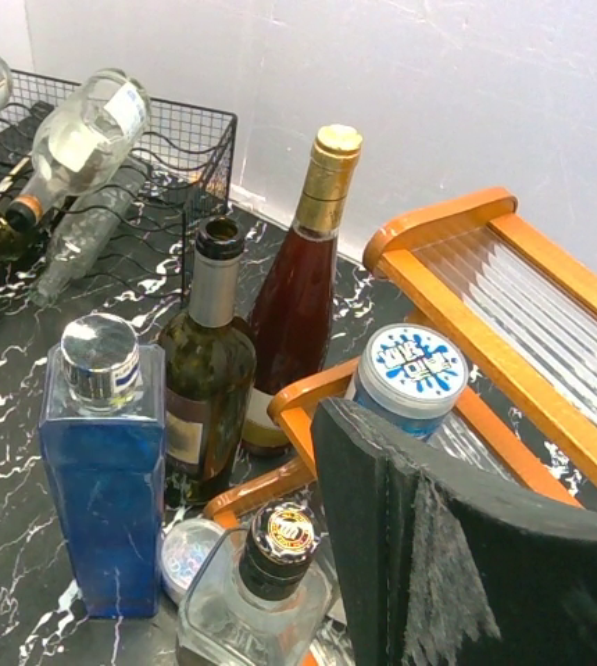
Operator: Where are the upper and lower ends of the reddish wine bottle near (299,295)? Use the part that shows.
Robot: (346,126) and (253,453)
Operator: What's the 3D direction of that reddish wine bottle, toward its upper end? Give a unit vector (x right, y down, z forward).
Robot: (0.22, -0.74, -0.63)
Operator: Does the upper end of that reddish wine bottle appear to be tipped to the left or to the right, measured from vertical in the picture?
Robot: To the right.
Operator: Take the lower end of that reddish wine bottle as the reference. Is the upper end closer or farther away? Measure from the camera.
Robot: Closer.
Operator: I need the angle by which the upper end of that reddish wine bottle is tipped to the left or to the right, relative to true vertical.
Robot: 0°.
